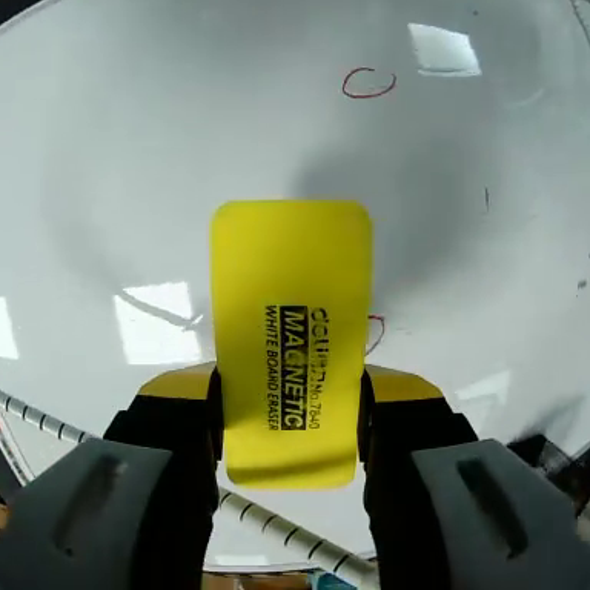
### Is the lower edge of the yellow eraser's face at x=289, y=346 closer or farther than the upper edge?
Farther

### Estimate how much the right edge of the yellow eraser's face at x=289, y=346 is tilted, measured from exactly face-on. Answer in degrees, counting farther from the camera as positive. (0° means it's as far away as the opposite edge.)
1

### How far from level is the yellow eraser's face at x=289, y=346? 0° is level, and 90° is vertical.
2°

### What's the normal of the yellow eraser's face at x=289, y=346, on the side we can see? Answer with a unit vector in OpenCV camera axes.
[0.03, 0.20, -0.98]

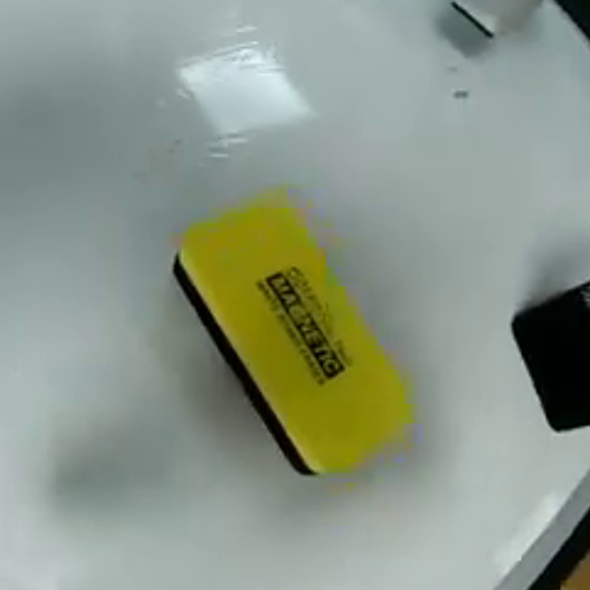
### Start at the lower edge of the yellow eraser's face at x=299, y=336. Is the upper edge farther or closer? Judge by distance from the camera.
Farther

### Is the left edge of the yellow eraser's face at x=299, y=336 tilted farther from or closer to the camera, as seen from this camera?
Closer

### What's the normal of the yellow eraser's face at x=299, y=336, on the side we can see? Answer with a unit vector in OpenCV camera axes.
[0.31, -0.35, -0.89]

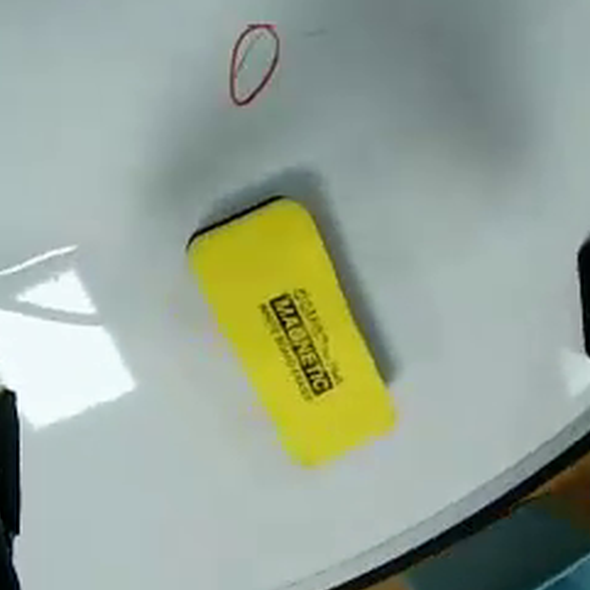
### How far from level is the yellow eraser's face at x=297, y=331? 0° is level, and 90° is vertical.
0°

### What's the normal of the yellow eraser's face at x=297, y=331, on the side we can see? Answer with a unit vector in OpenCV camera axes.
[0.18, 0.24, -0.95]

